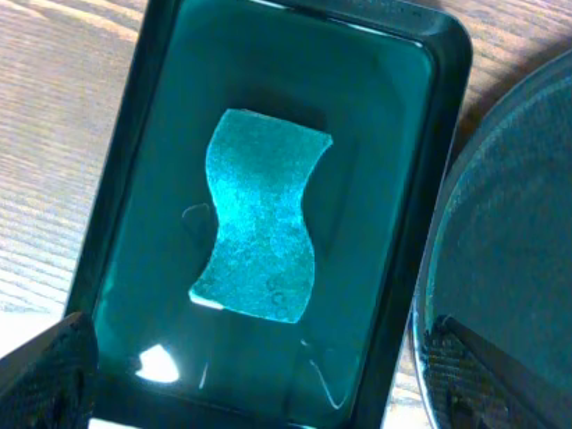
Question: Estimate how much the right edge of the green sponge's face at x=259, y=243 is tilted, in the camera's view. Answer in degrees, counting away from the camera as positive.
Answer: 1

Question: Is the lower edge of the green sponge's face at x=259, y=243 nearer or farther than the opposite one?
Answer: Farther

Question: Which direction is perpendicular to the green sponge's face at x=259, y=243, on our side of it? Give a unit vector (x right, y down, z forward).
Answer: (0.07, 0.09, -0.99)

